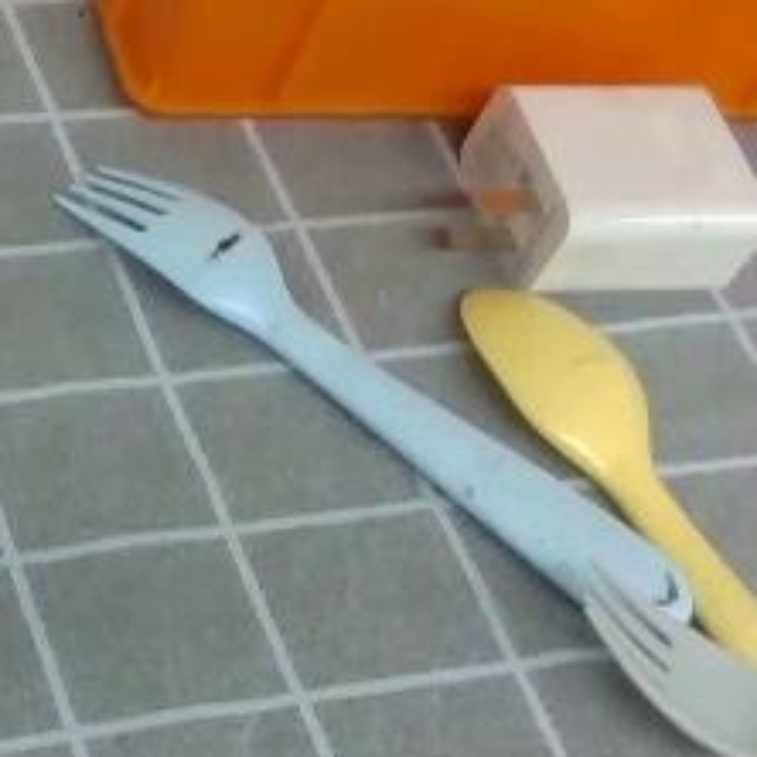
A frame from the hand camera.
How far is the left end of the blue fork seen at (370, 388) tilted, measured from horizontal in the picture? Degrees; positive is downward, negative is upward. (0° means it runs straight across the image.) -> -38
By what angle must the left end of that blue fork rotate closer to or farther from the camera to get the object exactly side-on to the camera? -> Turn it 7° closer to the camera.
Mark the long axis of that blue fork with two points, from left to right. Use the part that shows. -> (87, 163) and (677, 630)
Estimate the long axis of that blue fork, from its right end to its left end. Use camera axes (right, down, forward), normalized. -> [-0.77, -0.63, 0.11]
